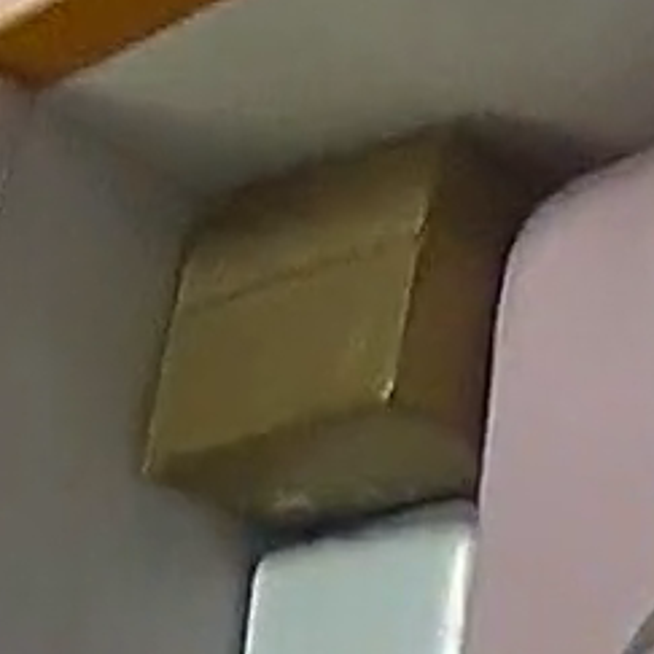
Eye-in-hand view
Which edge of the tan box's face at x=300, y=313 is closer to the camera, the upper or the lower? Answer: The lower edge
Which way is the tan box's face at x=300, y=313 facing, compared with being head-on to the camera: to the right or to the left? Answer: To the left
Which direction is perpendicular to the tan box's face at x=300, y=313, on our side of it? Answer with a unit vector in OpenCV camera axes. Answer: [-0.68, -0.37, -0.63]
